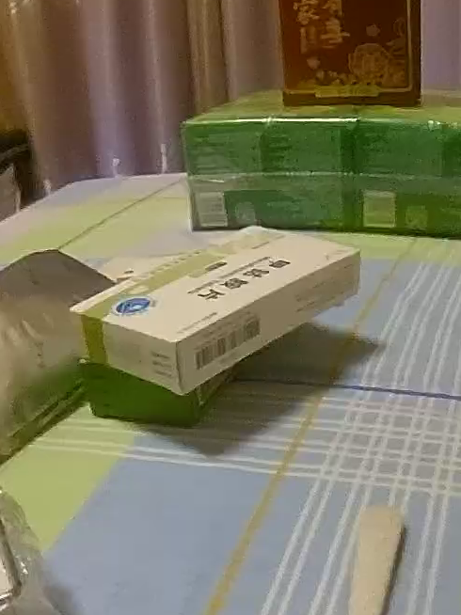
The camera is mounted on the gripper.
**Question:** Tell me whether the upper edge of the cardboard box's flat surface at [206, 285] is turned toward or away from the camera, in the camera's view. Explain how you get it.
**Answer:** Normal (right, down, forward): [-0.08, -0.90, -0.43]
Result: away from the camera

